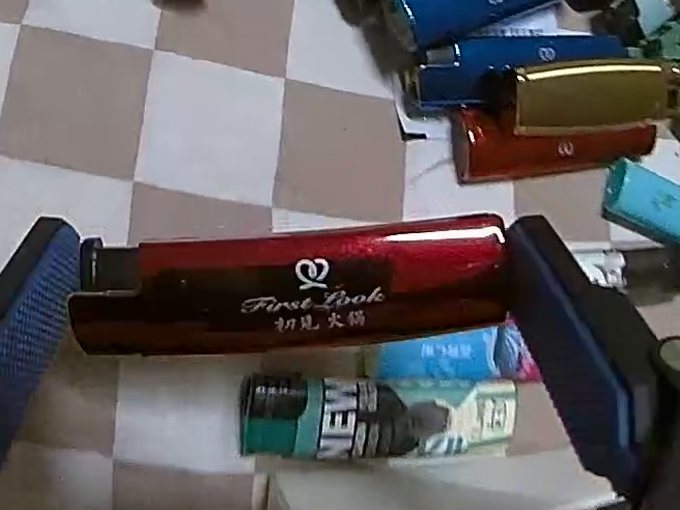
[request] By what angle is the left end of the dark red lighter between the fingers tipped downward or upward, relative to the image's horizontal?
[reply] 5 degrees downward
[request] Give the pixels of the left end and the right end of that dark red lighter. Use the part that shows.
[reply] (68, 301) and (508, 265)
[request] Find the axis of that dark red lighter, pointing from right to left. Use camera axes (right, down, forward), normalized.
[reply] x=-0.99, y=0.10, z=-0.05
